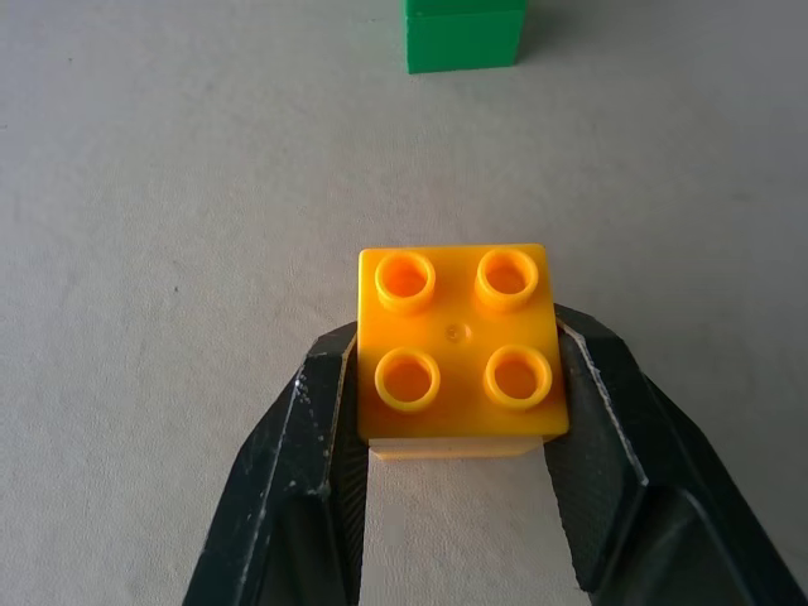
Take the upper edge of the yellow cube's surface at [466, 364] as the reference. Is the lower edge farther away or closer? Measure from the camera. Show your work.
Normal (right, down, forward): [-0.06, -0.33, -0.94]
Result: Closer.

